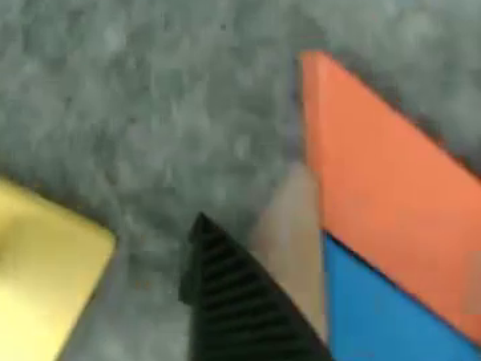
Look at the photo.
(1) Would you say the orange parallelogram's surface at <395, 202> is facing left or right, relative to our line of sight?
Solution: right
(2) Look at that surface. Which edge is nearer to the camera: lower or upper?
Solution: the upper edge
